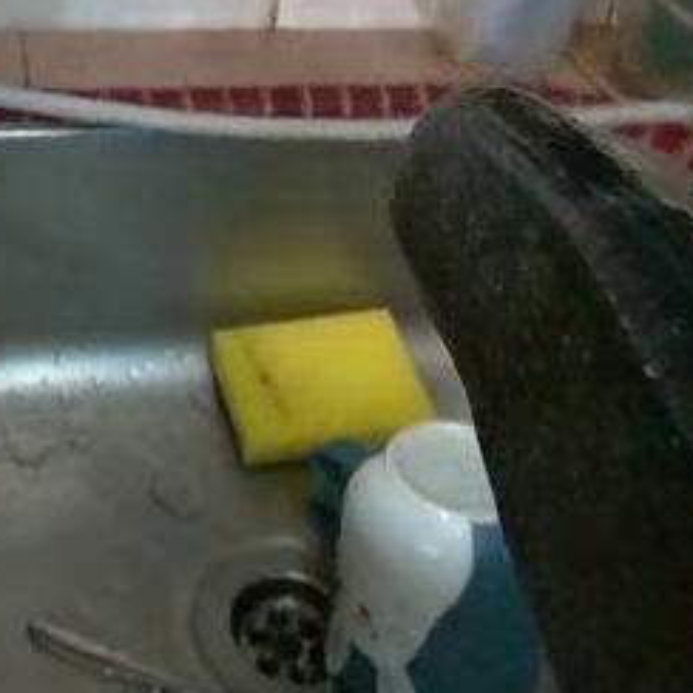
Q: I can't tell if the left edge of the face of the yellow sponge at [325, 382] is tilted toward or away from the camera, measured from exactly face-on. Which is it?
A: Toward
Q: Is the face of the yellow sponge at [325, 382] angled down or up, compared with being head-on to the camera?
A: Up
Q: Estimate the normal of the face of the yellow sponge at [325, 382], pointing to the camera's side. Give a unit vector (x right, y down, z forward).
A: (0.21, -0.48, -0.85)
